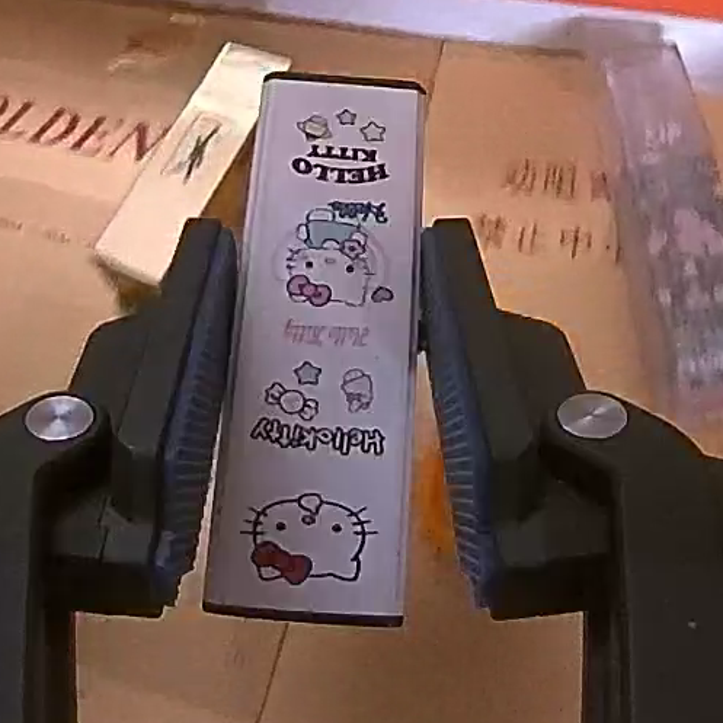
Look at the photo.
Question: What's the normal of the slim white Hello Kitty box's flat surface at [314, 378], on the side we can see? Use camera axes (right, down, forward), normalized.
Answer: [0.05, -0.23, -0.97]

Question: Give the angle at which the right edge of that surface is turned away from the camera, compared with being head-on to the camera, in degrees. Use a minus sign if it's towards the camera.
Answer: 0

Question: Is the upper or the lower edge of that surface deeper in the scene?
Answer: The upper edge.

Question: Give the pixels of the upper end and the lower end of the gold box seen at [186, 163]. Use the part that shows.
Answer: [262, 43] and [111, 283]

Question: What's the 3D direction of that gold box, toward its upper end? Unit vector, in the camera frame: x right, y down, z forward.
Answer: [0.40, -0.87, 0.29]

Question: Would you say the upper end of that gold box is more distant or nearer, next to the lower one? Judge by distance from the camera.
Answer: More distant.

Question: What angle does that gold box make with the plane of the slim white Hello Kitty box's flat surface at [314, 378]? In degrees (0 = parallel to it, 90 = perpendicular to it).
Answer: 3 degrees.

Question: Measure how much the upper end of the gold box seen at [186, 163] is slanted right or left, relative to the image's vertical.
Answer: Right by 32 degrees.

